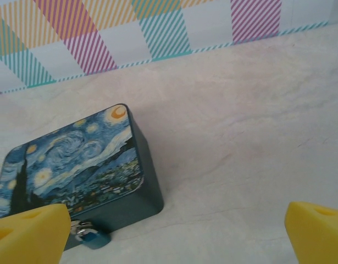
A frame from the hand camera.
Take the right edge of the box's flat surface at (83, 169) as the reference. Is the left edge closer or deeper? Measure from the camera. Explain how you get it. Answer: Normal (right, down, forward): (-0.27, -0.58, -0.77)
Result: deeper
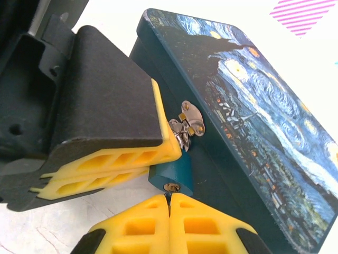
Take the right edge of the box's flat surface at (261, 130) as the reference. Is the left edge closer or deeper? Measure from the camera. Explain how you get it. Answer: Normal (right, down, forward): (0.44, -0.51, -0.74)
Result: closer
